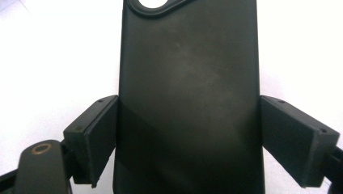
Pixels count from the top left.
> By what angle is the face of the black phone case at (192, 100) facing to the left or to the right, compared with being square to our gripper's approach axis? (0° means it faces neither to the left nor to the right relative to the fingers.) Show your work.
Normal (right, down, forward): (-0.03, -0.11, -0.99)
Fingers: (-0.01, -0.31, 0.95)
Result: 3 degrees left
